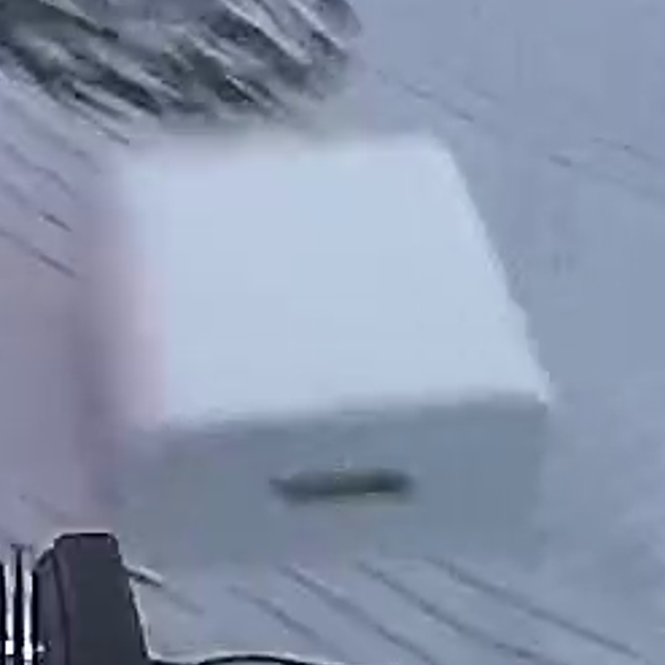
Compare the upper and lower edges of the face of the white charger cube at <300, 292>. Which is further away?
upper
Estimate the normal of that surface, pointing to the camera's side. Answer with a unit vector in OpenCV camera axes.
(0.00, -0.75, -0.66)
